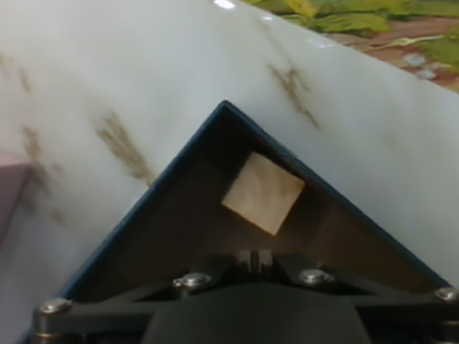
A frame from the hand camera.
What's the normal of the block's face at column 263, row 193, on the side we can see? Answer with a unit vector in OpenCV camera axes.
[0.03, 0.04, -1.00]
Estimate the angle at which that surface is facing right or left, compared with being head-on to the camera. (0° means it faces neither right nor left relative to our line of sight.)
5° right
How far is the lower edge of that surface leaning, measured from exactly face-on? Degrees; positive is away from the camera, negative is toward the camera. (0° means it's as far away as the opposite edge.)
4
